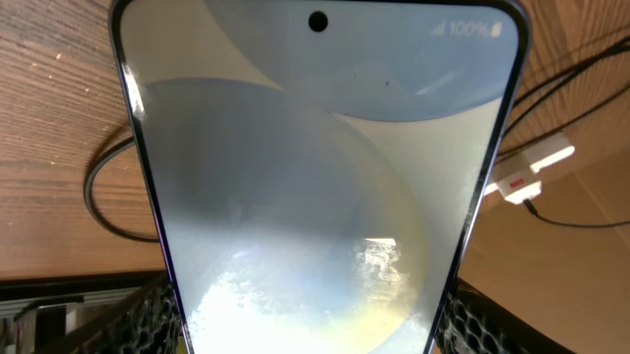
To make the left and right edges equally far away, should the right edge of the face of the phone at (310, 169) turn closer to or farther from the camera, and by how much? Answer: Turn it farther from the camera by 4 deg.
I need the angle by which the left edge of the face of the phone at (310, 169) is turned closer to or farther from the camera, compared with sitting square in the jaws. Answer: Farther by 2 deg.
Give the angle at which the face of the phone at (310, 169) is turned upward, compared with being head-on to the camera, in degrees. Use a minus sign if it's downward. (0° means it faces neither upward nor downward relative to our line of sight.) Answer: -24
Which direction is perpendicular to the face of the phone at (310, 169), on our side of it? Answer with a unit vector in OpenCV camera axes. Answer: (-0.05, 0.43, -0.90)
